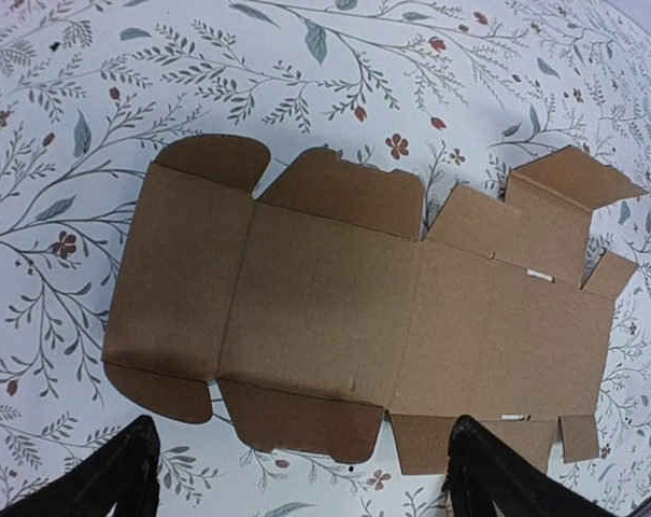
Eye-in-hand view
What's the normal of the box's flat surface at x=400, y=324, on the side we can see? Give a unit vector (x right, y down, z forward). [0.25, -0.10, -0.96]
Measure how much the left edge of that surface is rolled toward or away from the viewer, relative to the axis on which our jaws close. 11 deg toward
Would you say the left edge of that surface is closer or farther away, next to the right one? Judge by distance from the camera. closer
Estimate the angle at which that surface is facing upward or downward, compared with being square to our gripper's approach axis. 31 deg up
